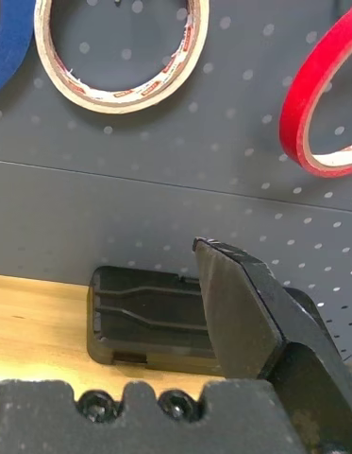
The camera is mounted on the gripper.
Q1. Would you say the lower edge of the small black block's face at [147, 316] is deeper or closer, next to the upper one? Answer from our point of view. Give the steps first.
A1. Normal (right, down, forward): [0.33, -0.69, -0.65]
Result: Closer

